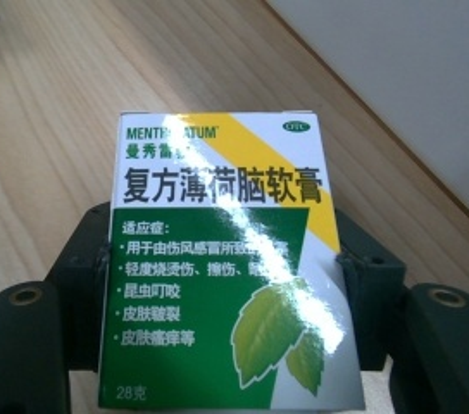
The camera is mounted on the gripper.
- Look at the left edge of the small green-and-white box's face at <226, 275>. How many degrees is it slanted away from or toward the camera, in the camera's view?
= Toward by 6 degrees
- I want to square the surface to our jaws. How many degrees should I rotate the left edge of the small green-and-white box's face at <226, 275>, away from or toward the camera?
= Turn it toward the camera by 2 degrees
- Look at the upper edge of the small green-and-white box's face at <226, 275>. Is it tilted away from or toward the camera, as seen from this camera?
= Away
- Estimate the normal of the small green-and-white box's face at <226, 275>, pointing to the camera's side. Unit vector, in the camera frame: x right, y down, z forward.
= (0.12, -0.41, -0.90)
